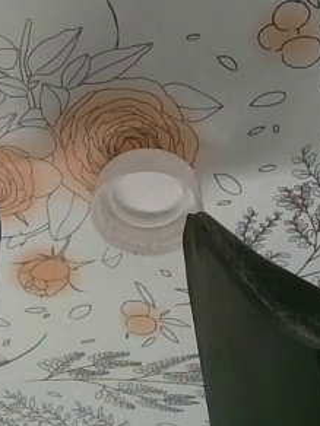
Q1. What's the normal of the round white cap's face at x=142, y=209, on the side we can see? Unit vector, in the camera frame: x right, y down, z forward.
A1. [0.03, 0.75, -0.67]

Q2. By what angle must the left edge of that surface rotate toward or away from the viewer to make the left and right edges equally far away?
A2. Turn it 1° away from the viewer.

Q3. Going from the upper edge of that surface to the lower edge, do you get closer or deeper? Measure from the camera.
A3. Deeper.

